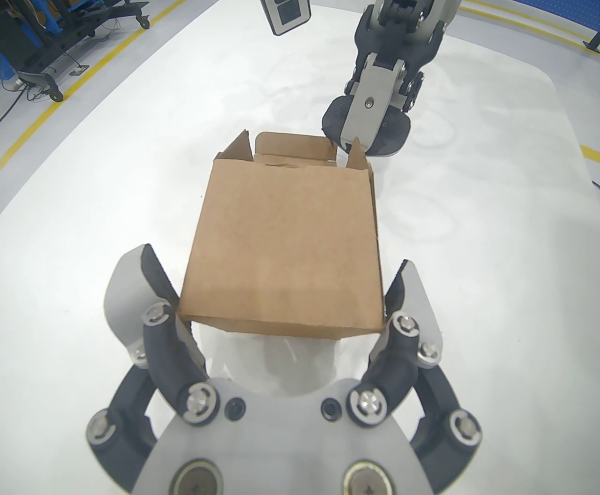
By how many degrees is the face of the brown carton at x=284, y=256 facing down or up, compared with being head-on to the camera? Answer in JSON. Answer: {"direction": "up", "degrees": 21}
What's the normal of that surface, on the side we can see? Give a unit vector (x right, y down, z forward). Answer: x=0.08, y=-0.40, z=-0.91
